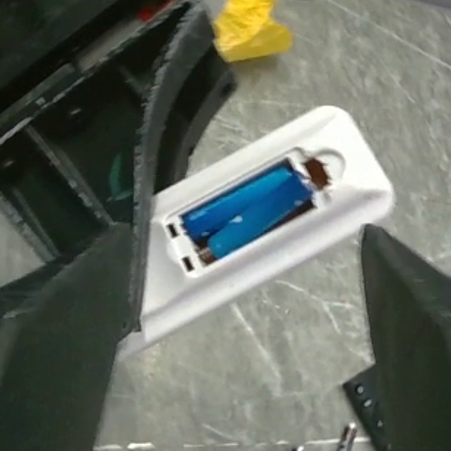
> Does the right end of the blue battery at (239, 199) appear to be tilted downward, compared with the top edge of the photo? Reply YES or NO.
NO
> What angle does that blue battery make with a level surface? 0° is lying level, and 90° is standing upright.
32°
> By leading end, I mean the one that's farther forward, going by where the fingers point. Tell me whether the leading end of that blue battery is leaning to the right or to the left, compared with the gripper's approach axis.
to the right
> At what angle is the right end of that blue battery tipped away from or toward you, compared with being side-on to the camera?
3° toward me
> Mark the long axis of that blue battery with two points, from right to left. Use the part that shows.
(292, 165) and (186, 233)
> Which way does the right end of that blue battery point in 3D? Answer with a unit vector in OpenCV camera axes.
x=0.83, y=-0.54, z=-0.10
